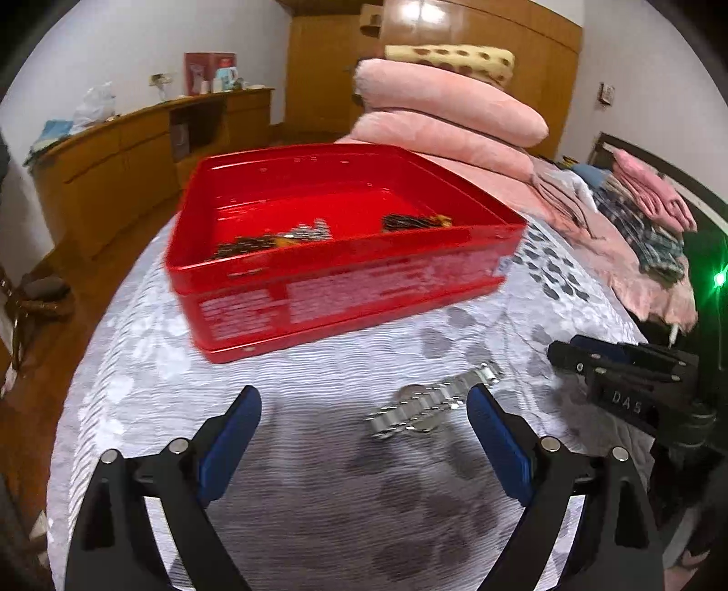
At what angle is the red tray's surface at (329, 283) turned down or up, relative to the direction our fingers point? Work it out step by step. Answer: Normal (right, down, forward): [0.40, 0.63, -0.66]
Fingers: [-0.01, -0.22, 0.98]
Result: 31° down.
